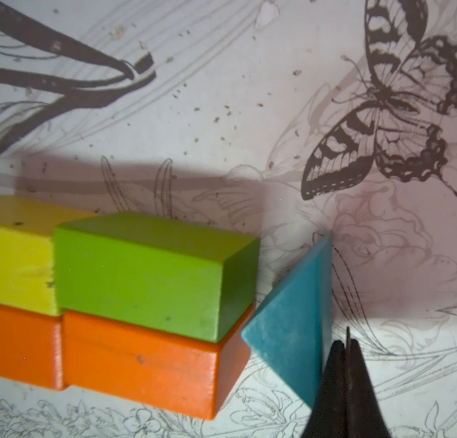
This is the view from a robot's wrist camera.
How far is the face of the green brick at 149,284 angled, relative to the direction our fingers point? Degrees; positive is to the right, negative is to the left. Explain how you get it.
Normal (right, down, forward): [-0.49, 0.18, -0.85]
Fingers: [0.39, -0.46, 0.80]
Result: -4
